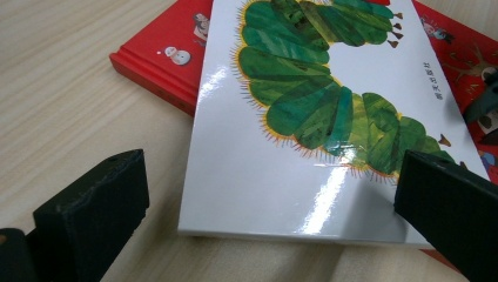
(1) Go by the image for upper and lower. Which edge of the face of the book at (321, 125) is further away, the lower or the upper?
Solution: Upper
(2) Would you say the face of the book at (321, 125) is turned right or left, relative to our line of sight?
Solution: Right
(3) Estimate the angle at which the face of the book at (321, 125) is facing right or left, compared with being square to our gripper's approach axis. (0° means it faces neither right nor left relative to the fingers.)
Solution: Right by 13°
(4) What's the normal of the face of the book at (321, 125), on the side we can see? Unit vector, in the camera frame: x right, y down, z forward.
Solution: x=0.16, y=-0.45, z=-0.88
